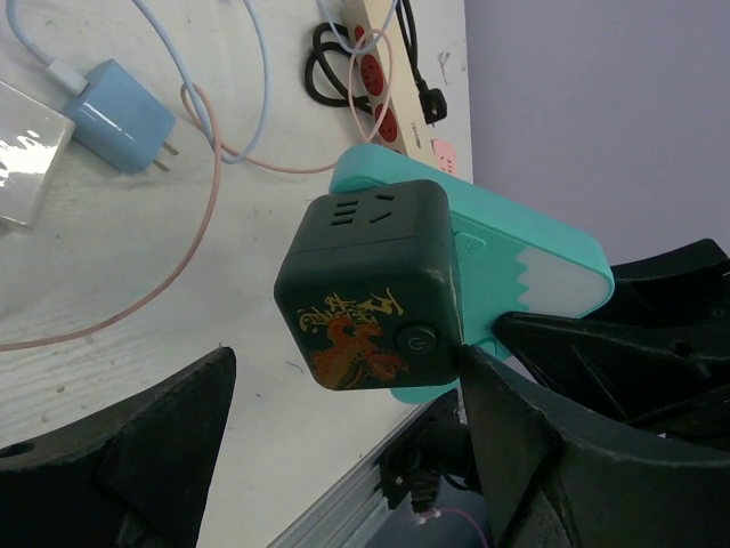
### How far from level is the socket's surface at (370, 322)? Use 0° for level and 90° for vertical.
67 degrees

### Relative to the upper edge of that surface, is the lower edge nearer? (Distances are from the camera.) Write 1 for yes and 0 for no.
0

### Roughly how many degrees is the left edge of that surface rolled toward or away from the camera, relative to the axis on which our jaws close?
5 degrees away

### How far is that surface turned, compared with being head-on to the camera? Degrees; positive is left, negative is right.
7

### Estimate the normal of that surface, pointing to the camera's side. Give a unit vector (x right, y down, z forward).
[-0.09, 0.61, -0.79]

